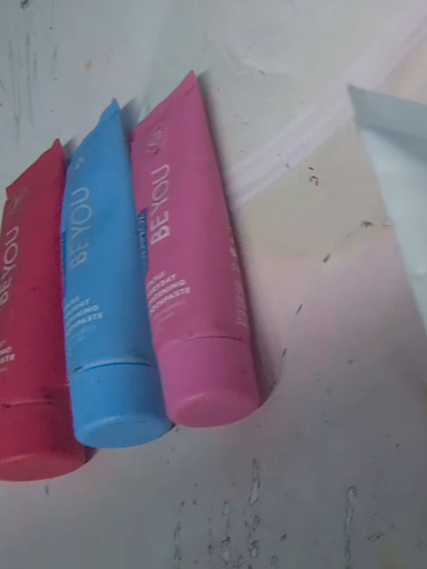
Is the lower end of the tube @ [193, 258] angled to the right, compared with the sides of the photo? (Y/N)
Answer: Y
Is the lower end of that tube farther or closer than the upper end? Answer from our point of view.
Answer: Closer.
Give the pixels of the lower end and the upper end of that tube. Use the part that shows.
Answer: [218, 425] and [164, 67]
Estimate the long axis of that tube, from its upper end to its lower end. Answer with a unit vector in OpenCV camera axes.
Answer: [0.08, 0.81, -0.59]
